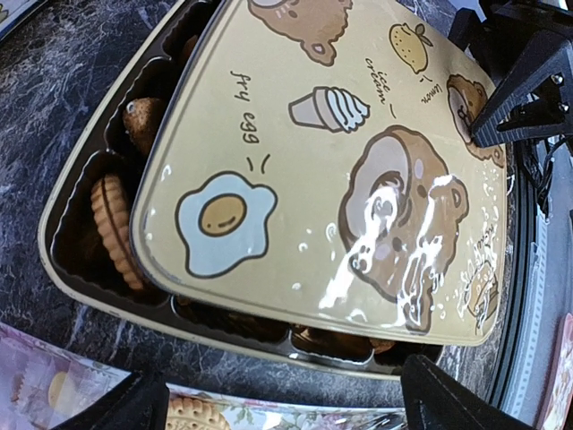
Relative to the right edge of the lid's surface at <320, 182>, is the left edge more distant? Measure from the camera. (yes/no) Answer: no
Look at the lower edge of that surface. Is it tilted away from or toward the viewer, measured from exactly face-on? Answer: toward the viewer
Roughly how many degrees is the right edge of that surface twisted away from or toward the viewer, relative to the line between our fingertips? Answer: away from the viewer by 25°
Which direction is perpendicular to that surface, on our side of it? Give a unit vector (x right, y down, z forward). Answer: (0.43, -0.15, -0.89)
